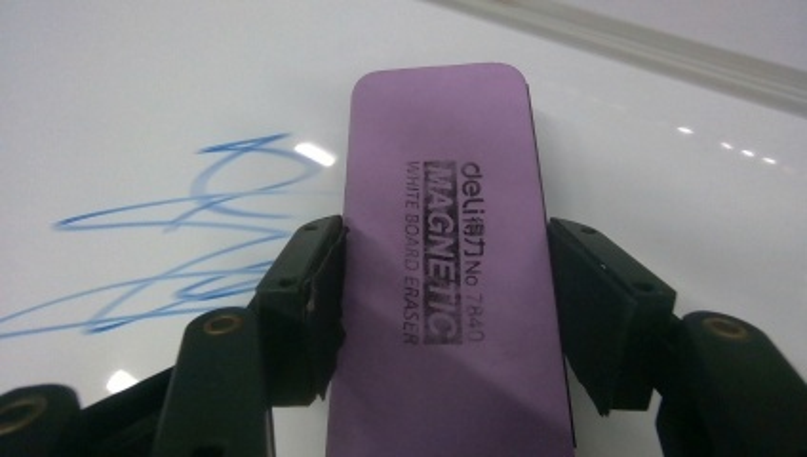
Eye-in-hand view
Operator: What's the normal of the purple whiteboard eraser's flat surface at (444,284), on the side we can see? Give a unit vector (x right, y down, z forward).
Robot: [-0.10, -0.30, -0.95]
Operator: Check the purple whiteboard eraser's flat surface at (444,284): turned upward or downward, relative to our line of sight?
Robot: Up
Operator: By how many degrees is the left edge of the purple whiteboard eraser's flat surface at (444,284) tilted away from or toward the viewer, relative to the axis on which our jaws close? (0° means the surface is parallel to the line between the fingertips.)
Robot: Away by 6°
